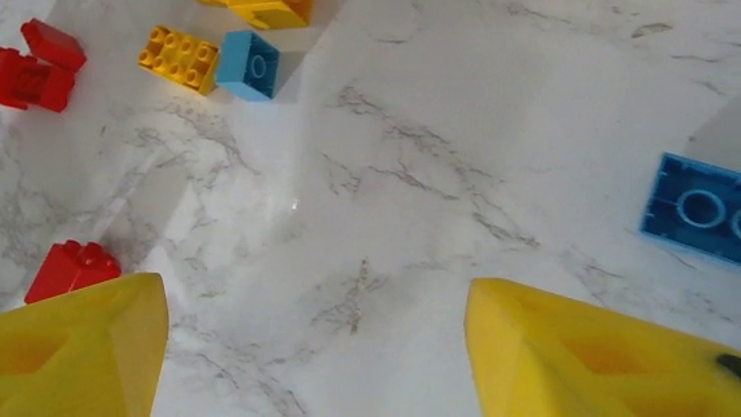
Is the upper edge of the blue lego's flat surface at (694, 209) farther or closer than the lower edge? Farther.
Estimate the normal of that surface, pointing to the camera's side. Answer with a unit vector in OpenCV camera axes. (-0.27, -0.16, -0.95)
